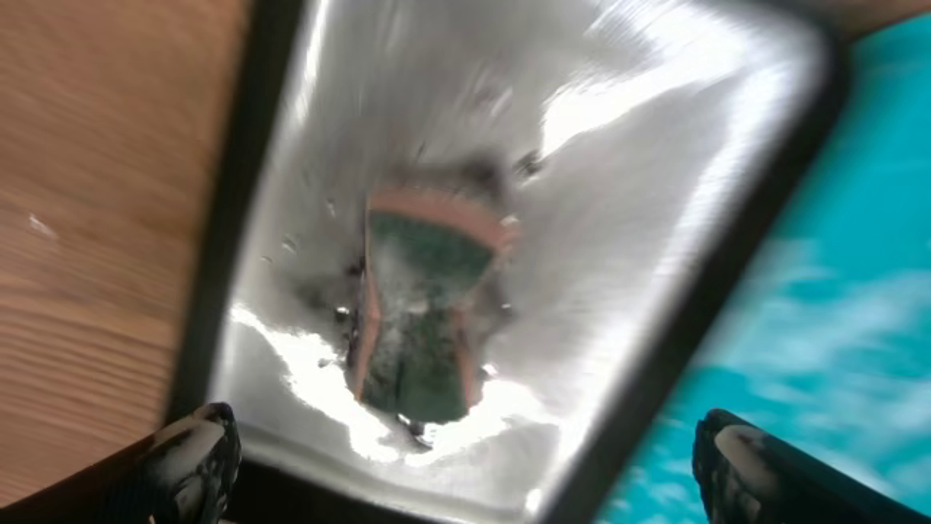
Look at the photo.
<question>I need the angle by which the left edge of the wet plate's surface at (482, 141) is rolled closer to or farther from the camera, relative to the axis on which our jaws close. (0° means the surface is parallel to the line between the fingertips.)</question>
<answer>Farther from the camera by 2°.</answer>
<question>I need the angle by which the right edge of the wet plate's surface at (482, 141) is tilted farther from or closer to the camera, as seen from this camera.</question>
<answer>Closer to the camera by 1°.</answer>
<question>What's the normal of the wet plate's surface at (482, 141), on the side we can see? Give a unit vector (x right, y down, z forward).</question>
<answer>(-0.04, 0.33, -0.94)</answer>
